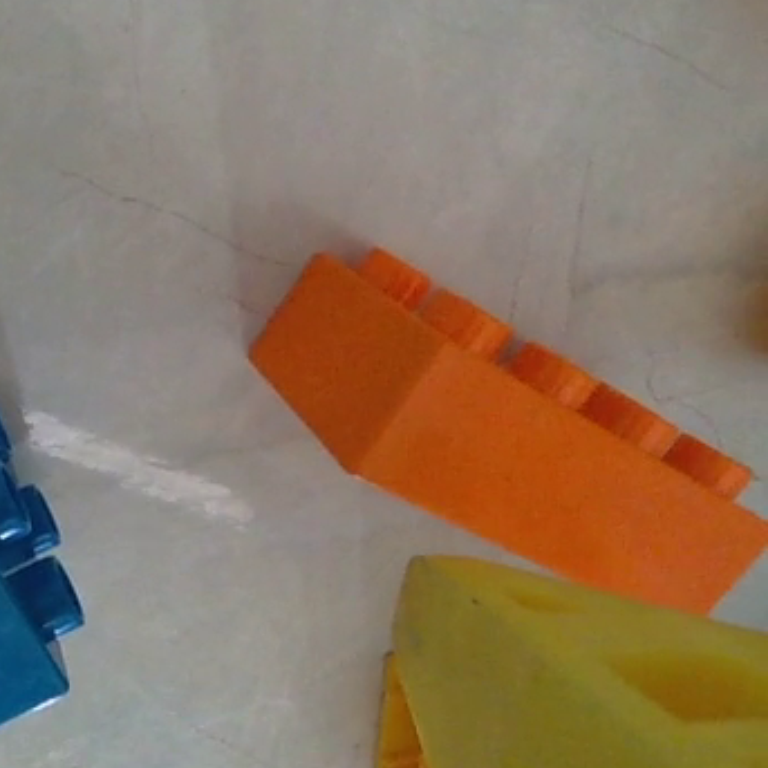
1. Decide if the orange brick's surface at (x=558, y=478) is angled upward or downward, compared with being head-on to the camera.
down
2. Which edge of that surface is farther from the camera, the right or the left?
right
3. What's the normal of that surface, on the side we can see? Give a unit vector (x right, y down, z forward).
x=0.48, y=0.44, z=-0.76
